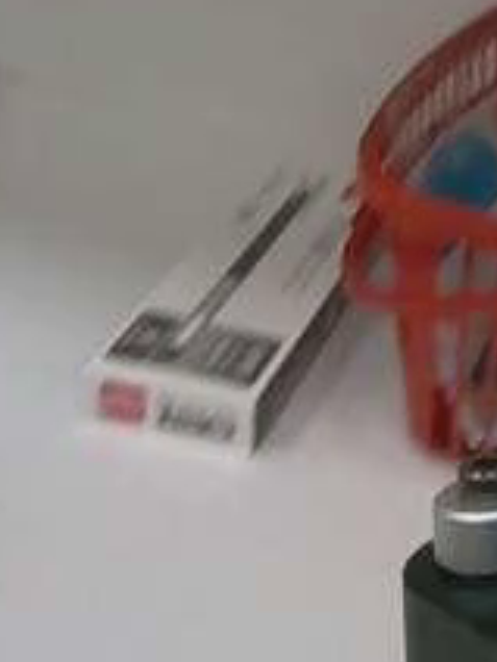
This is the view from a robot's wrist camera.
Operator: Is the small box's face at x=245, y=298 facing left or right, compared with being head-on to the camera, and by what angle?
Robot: 1 degree right
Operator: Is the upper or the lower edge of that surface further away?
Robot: the upper edge
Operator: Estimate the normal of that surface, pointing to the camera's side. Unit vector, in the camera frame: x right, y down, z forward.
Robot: [0.00, -0.78, -0.63]
